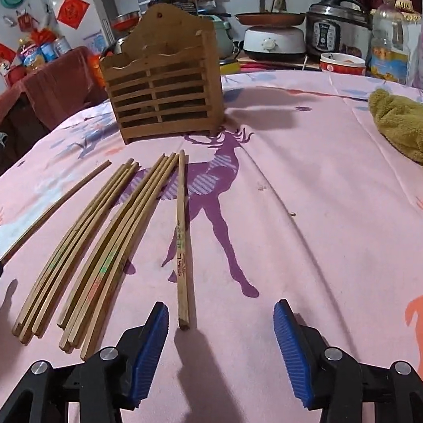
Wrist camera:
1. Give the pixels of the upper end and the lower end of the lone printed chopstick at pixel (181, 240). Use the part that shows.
(182, 150) and (184, 329)
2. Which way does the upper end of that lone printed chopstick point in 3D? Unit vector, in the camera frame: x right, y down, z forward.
x=-0.09, y=-0.67, z=0.74
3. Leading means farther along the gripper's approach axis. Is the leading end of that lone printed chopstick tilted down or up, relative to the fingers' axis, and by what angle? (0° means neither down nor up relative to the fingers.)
Up by 35 degrees
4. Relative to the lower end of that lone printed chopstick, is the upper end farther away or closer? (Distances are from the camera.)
Farther away
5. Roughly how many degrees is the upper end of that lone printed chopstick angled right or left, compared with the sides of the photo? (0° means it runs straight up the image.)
Left by 1 degree
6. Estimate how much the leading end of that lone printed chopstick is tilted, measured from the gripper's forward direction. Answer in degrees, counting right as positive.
-8
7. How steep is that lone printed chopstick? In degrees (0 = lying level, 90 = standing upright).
1 degree
